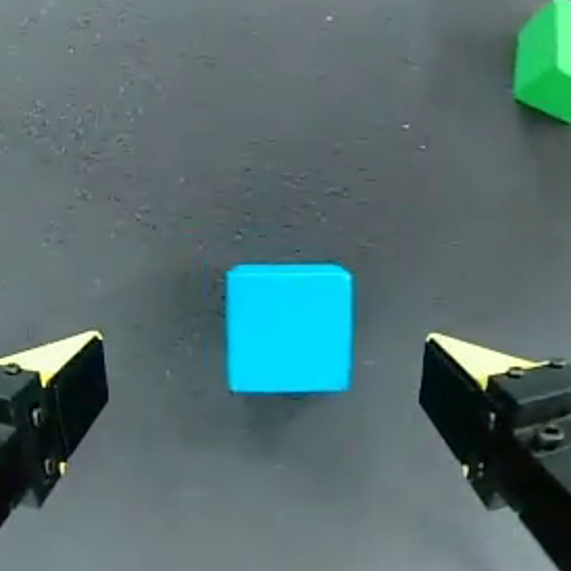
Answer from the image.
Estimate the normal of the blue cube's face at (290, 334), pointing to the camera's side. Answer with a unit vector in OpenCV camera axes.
[0.03, 0.07, -1.00]
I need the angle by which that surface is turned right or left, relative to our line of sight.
2° right
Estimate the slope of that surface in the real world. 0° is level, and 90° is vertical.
3°
